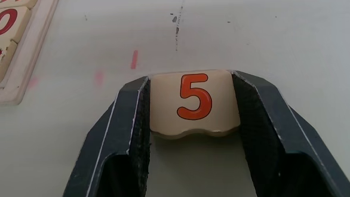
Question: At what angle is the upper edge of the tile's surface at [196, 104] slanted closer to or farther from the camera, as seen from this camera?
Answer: farther by 21 degrees

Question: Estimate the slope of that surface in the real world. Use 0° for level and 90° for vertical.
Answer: 2 degrees

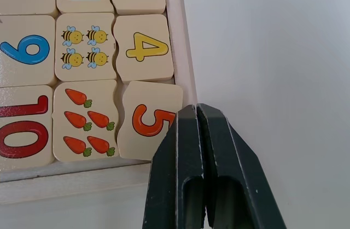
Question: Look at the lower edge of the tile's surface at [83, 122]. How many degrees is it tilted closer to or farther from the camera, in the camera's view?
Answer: closer by 8 degrees

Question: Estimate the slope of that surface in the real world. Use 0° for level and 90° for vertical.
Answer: 1 degree

